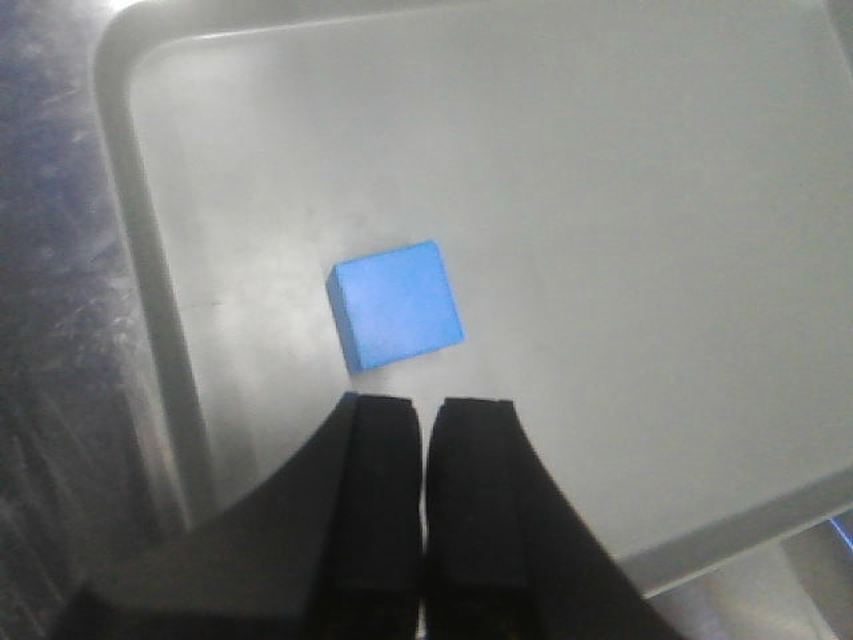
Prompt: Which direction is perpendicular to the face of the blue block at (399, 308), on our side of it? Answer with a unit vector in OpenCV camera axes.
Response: [0.29, -0.15, -0.95]

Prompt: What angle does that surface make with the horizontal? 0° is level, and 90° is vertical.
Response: 1°.

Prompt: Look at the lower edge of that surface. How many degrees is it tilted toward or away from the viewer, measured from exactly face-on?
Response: Toward by 10°.

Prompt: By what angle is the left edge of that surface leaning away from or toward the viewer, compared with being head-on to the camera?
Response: Toward by 15°.

